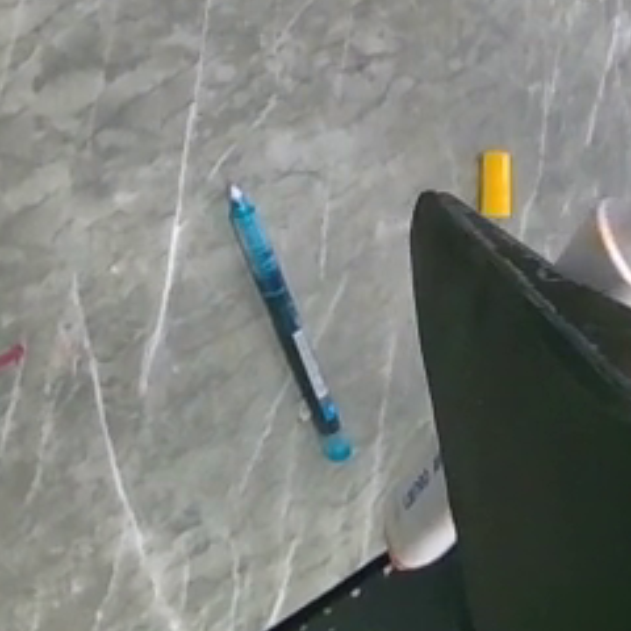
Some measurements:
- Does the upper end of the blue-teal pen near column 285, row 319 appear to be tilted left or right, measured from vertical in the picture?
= Left
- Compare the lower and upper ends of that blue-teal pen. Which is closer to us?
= The upper end
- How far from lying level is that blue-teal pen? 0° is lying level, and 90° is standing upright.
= 1 degree
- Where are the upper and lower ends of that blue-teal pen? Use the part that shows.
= column 230, row 186 and column 343, row 461
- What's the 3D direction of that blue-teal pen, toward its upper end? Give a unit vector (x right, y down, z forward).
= [-0.33, -0.83, -0.45]
